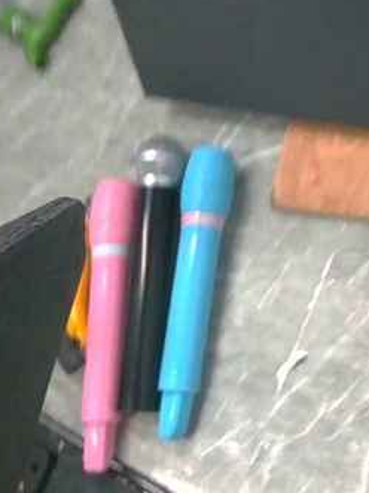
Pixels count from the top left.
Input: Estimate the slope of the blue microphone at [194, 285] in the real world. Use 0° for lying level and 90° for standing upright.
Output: 3°
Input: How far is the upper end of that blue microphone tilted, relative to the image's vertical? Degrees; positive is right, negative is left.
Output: 8
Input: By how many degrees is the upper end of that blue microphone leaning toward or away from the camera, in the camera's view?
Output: away by 6°
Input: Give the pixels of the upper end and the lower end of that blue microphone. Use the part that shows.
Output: [214, 145] and [172, 440]
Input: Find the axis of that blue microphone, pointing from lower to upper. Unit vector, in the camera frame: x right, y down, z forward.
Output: [0.14, -0.98, 0.15]
